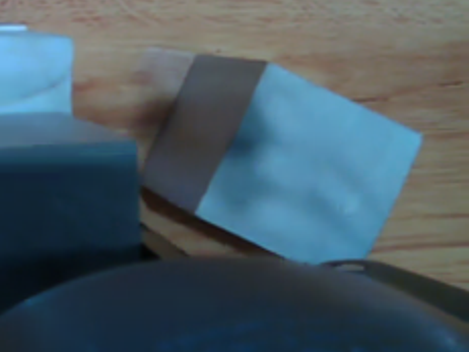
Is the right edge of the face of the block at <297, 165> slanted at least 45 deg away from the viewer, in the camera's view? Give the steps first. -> Normal (right, down, forward): (0.38, 0.17, -0.91)
Result: No.
